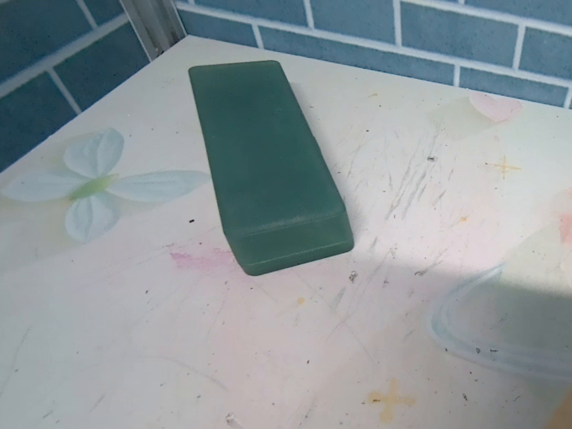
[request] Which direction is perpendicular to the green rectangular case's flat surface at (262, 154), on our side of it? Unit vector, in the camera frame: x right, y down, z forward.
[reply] (-0.23, -0.77, -0.59)
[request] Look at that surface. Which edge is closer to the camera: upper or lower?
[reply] lower
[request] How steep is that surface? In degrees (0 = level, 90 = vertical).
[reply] 0 degrees
